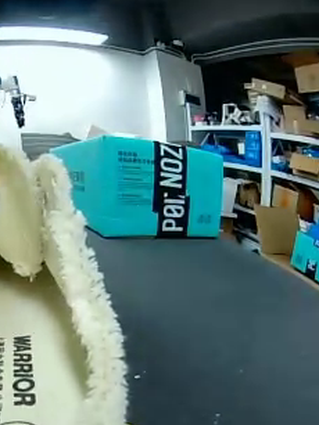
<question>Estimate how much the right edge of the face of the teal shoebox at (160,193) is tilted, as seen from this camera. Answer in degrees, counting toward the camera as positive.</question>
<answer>-32</answer>
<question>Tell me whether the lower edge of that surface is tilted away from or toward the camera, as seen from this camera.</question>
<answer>away</answer>
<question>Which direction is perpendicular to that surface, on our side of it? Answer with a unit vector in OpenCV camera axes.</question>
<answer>[0.52, 0.18, -0.83]</answer>
